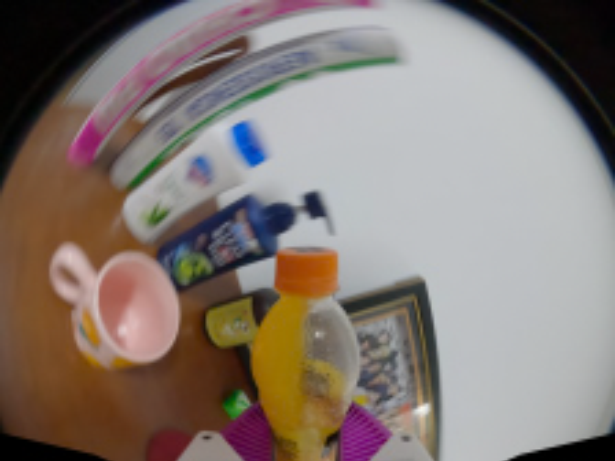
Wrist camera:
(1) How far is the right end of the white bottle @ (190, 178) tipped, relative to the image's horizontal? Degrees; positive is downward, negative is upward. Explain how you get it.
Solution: Ends: right (258, 136); left (130, 230)
Result: -36
